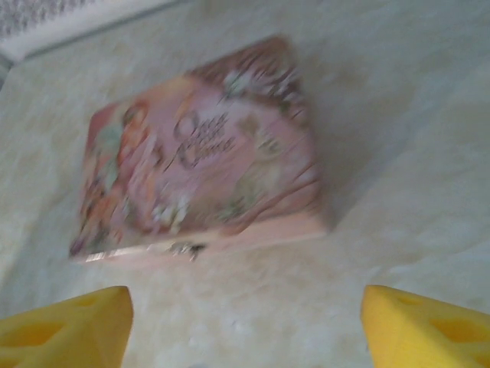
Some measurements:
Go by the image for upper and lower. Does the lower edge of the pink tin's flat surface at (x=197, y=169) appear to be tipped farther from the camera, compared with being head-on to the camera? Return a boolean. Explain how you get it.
Normal (right, down, forward): (-0.40, -0.36, -0.84)
Result: false
